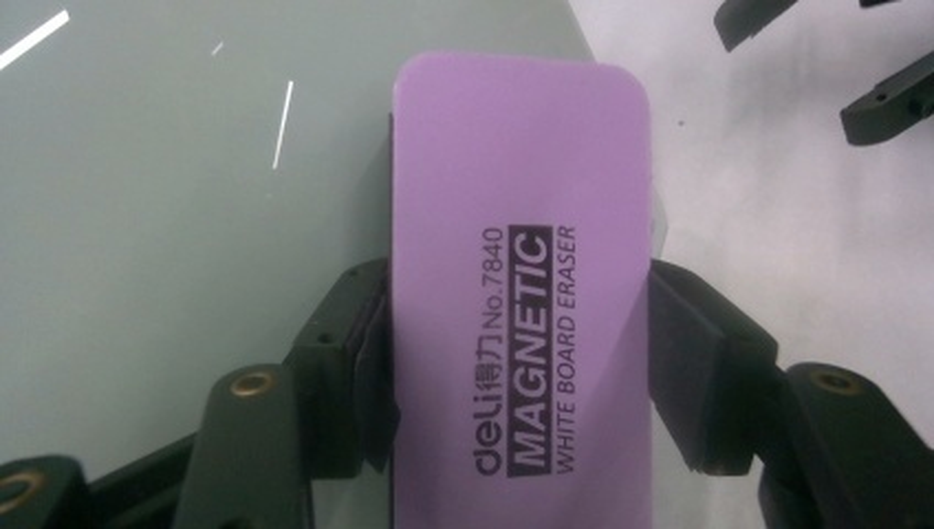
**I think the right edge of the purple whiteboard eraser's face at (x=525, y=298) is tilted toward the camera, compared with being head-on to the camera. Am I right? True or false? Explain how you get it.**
Normal (right, down, forward): (0.17, -0.05, -0.98)
Result: False.

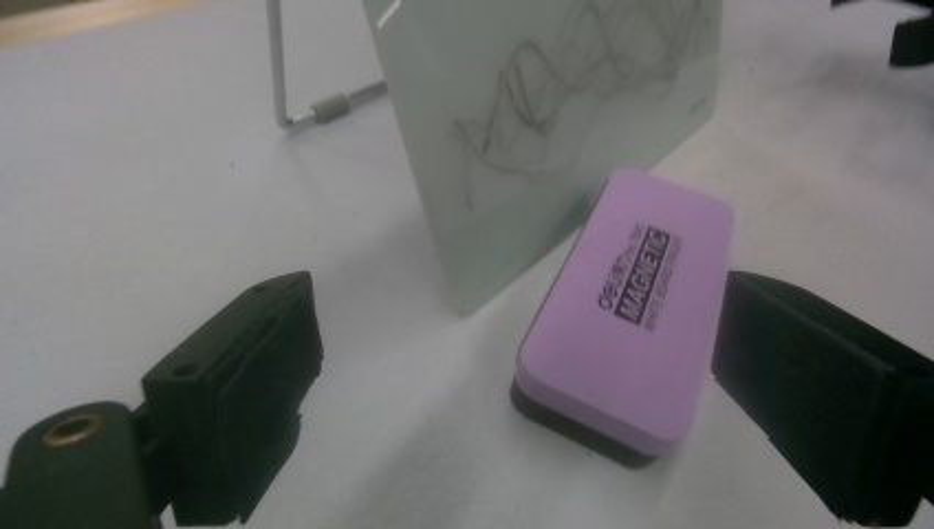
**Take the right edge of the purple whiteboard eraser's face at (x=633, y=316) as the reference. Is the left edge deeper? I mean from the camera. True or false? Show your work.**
Normal (right, down, forward): (0.08, -0.63, -0.77)
Result: False.

